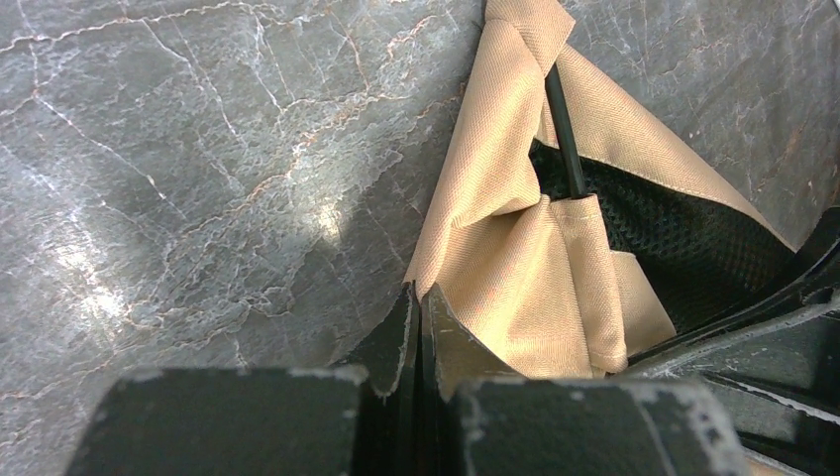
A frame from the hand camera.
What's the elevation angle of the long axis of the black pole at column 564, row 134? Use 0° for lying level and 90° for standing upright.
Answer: 16 degrees
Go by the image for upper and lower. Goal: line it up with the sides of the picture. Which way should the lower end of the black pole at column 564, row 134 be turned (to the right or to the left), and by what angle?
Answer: turn it left by 14 degrees
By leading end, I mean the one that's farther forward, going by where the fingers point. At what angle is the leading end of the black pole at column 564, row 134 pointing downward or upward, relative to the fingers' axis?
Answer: up by 41 degrees
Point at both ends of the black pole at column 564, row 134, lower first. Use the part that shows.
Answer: column 580, row 198 and column 547, row 67
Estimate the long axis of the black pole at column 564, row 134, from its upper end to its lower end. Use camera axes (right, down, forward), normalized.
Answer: x=0.25, y=0.97, z=0.02
